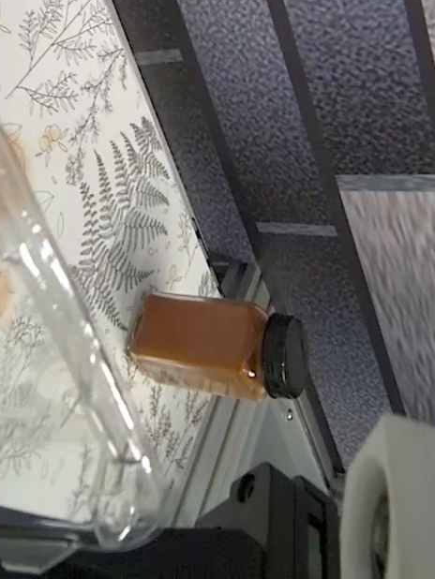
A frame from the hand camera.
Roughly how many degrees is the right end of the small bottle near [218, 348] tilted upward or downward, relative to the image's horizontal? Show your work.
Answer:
Ends: right [308, 359]; left [130, 337]
Result: 7 deg down
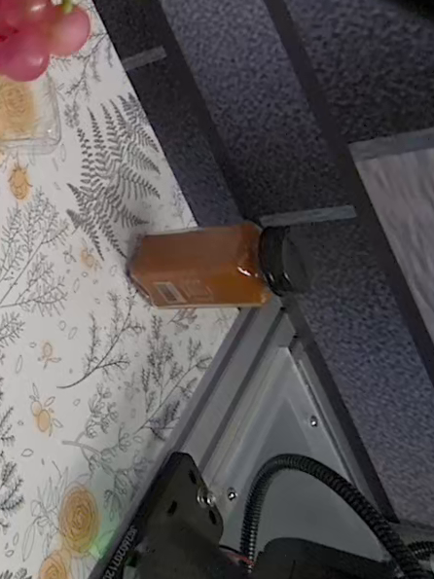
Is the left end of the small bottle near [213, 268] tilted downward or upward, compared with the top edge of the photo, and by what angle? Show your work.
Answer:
Ends: left [130, 275]; right [305, 261]
Result: 5 deg down
